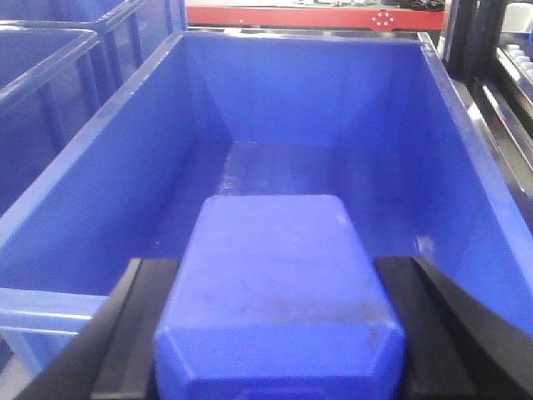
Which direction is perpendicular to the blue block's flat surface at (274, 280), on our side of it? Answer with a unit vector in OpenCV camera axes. (0.00, -0.89, -0.46)
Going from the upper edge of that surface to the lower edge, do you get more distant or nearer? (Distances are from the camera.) Nearer
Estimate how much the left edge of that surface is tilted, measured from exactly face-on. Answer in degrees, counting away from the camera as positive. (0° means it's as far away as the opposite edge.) -1
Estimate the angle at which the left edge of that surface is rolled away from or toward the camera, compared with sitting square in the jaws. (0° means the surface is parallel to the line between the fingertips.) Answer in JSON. {"direction": "away", "degrees": 1}
